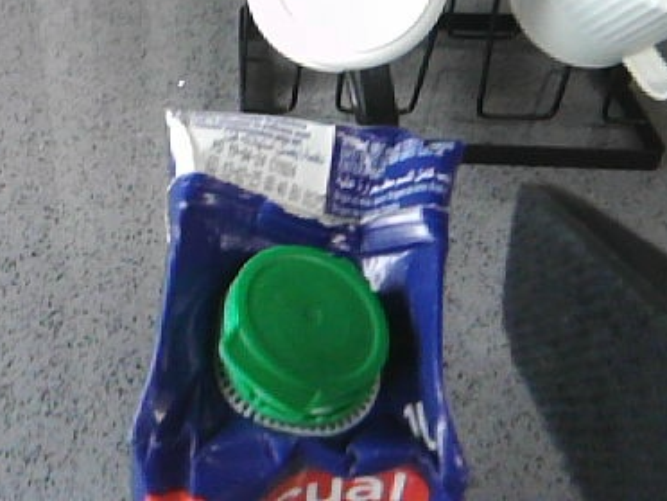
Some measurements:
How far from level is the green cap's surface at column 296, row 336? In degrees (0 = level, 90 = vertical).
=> 15°
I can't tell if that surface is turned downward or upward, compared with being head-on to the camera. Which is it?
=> up
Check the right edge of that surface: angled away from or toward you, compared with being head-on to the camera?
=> away
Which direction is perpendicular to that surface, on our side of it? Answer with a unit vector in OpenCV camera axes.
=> x=0.35, y=-0.56, z=-0.75
